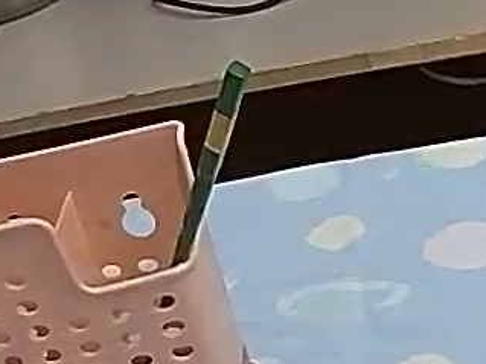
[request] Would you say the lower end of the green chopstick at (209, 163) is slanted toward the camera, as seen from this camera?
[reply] No
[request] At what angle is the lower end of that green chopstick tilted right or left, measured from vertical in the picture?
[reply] Left by 16°
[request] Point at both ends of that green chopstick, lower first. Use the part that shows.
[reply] (180, 264) and (239, 62)
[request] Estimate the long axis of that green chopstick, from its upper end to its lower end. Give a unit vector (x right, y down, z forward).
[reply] (-0.22, 0.64, 0.73)
